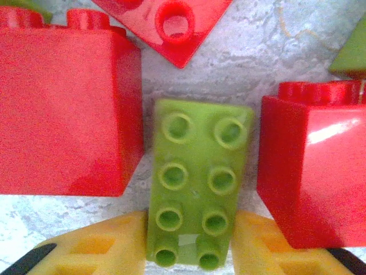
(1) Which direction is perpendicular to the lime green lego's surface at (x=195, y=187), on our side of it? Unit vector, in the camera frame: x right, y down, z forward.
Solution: [-0.03, 0.29, -0.96]
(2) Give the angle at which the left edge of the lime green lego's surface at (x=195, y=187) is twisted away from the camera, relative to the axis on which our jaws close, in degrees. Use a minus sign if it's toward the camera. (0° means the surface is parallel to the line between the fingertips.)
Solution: 0
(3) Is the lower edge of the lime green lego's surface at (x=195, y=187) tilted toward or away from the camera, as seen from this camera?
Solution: Away.
